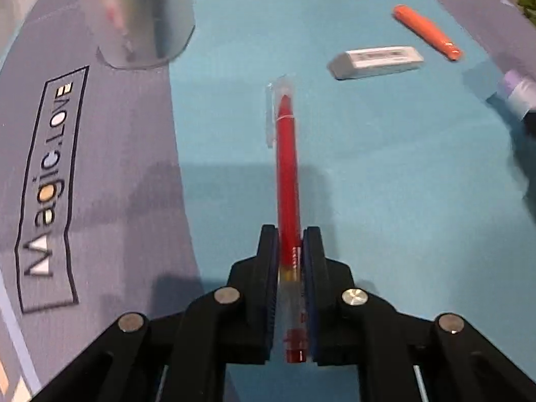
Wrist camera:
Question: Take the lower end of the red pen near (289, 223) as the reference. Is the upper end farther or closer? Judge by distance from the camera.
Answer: Farther

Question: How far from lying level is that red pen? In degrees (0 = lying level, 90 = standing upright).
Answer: 1 degree

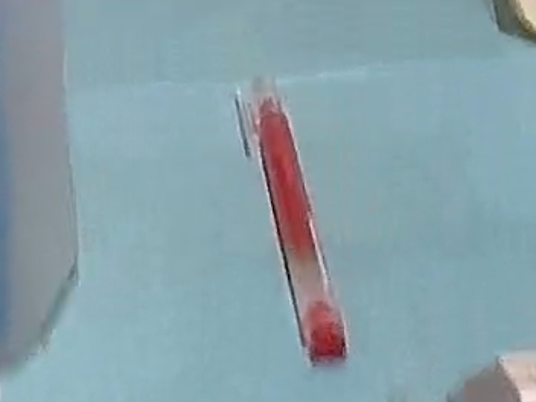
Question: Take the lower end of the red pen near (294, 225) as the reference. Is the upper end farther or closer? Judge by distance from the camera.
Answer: Farther

